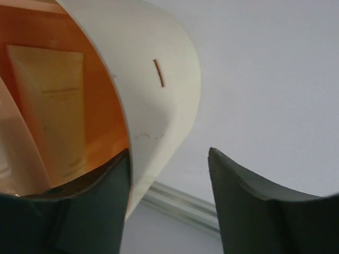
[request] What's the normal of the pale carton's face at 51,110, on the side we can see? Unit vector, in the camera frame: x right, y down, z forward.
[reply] x=0.79, y=-0.02, z=-0.62
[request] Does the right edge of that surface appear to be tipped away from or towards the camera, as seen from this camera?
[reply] Away from the camera
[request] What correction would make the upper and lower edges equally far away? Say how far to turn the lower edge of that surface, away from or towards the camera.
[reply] Turn it 5 deg away from the camera
